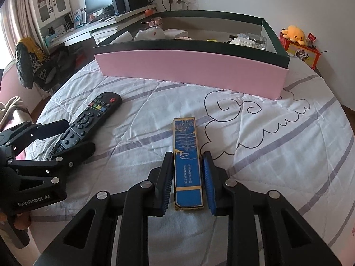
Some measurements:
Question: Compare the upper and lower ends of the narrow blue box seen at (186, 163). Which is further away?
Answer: Upper.

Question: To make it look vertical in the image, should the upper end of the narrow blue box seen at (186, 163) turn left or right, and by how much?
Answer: Turn it right by 3 degrees.

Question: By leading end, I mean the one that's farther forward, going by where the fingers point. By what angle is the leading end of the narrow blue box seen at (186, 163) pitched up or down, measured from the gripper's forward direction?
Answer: Up by 33 degrees.

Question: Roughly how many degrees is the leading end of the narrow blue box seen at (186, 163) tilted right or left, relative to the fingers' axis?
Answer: Left by 4 degrees.

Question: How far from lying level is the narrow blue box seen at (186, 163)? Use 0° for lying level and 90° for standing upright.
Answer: 4 degrees.

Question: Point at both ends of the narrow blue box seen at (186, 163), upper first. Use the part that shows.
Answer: (183, 117) and (189, 209)

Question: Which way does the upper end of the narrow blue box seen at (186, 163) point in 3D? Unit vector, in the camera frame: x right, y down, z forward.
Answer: [-0.01, -0.79, 0.61]

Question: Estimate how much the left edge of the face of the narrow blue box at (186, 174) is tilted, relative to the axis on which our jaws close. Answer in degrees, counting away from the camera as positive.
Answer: 1

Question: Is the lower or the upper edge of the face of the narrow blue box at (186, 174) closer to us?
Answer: Lower.

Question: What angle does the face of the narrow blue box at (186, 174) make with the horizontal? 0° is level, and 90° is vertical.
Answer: 4 degrees.

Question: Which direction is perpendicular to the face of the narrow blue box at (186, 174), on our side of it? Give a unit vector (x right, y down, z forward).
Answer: [-0.07, -0.59, -0.81]

